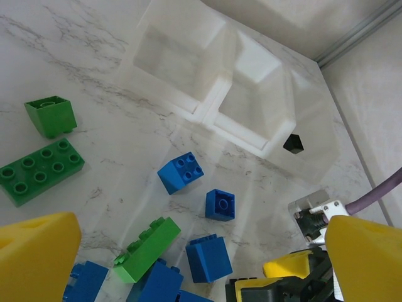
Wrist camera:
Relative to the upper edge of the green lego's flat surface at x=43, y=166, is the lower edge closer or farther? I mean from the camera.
closer
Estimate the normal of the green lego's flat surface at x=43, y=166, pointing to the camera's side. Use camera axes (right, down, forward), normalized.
x=0.55, y=-0.41, z=-0.73
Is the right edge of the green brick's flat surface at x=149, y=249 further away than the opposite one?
yep
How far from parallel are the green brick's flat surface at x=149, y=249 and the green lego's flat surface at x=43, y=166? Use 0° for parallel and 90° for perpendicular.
2 deg
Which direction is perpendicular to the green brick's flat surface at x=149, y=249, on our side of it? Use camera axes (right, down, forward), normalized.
x=0.53, y=-0.43, z=-0.73
